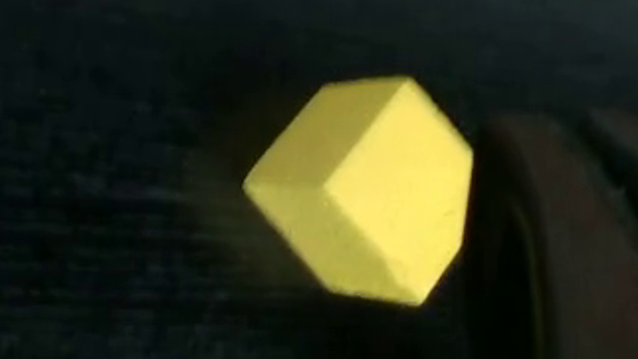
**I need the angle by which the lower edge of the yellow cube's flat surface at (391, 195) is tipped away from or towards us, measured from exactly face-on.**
2° towards.

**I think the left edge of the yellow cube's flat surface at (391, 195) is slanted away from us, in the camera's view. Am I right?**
No.

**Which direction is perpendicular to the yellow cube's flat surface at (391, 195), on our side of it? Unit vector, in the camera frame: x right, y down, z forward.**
x=0.53, y=-0.03, z=-0.85

